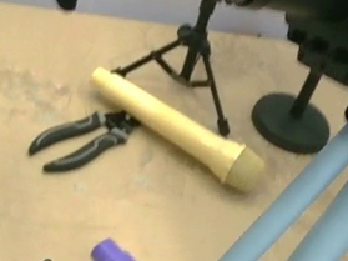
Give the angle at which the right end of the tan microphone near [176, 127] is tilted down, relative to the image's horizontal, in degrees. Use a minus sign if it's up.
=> 32
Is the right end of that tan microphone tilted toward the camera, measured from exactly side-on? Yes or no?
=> Yes.
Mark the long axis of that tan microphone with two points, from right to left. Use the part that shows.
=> [259, 179] and [92, 74]
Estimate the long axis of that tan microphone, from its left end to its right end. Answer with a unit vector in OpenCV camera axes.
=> x=0.78, y=0.49, z=-0.39
